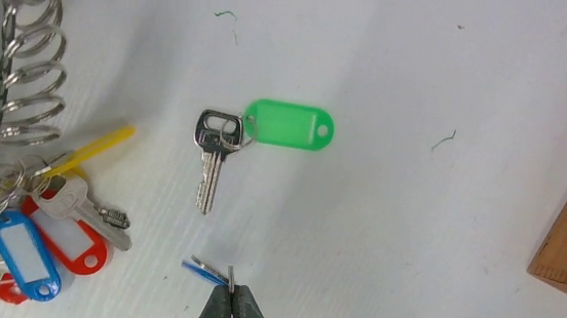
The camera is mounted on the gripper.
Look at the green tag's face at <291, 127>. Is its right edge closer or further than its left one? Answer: Further
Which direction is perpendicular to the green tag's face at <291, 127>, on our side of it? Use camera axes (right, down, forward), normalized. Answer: (0.25, -0.02, -0.97)
